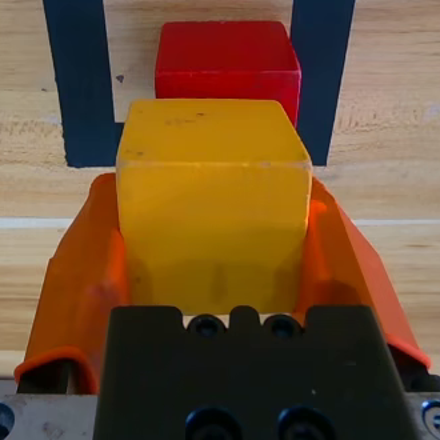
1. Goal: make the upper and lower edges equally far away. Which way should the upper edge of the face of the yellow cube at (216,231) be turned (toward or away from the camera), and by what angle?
Turn it away from the camera by 34°
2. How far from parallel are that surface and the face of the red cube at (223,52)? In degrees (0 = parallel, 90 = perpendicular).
84°
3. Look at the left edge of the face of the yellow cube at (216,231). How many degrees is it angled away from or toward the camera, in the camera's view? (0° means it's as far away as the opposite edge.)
Toward the camera by 3°
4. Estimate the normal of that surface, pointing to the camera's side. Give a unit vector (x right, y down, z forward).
x=0.05, y=0.54, z=-0.84
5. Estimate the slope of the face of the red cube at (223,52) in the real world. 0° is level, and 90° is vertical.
88°
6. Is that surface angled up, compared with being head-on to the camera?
Yes
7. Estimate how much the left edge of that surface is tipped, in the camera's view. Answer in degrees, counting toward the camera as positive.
1
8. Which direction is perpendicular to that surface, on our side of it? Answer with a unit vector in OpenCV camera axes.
x=0.01, y=-0.78, z=-0.62
